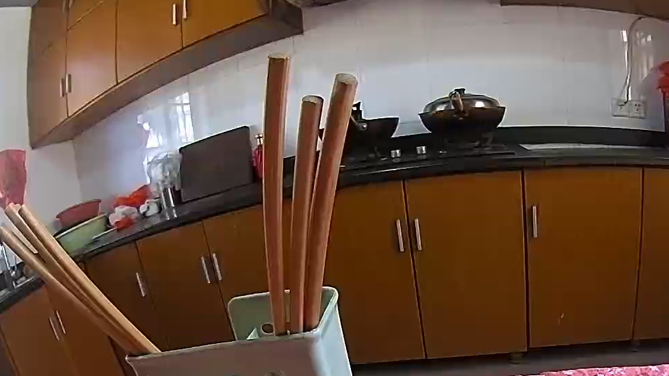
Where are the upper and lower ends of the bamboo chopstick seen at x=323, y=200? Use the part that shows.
x=348, y=74 and x=309, y=329
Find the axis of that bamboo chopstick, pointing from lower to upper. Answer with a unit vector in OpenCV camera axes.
x=0.12, y=-0.86, z=-0.49
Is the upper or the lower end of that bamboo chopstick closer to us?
The upper end
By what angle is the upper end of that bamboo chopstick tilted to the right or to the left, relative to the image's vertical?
To the right by 9 deg
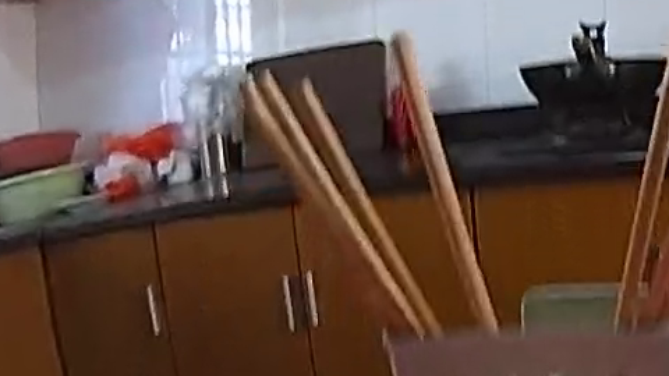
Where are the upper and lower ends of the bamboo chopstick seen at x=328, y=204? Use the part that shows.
x=249, y=77 and x=413, y=329
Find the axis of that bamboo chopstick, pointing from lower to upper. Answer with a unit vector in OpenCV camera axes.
x=-0.54, y=-0.80, z=-0.25
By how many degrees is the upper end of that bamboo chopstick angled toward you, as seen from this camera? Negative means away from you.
16
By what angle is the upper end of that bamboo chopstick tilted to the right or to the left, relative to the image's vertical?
To the left by 33 deg
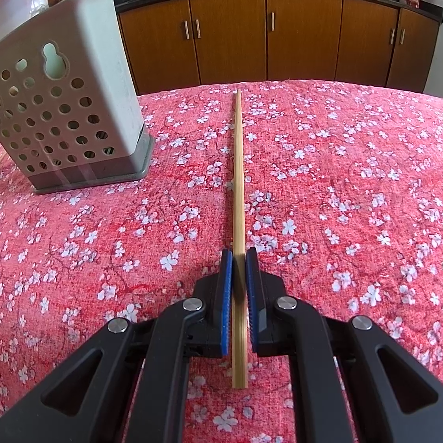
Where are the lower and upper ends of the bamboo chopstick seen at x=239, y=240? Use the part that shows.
x=240, y=388 and x=238, y=89
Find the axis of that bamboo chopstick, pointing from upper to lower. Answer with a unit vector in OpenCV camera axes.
x=-0.04, y=0.82, z=-0.57
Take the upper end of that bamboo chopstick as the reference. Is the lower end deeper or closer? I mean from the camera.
Closer
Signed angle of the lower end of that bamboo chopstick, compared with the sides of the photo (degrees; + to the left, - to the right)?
0
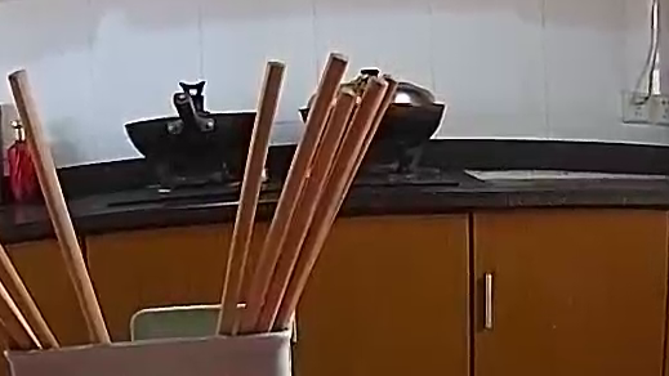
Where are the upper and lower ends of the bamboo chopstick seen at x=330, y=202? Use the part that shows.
x=387, y=74 and x=276, y=332
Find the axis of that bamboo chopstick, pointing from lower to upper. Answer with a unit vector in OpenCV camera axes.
x=0.36, y=-0.86, z=-0.37
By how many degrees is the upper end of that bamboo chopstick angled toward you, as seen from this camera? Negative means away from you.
23
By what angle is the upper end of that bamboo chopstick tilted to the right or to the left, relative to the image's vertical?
To the right by 23 deg
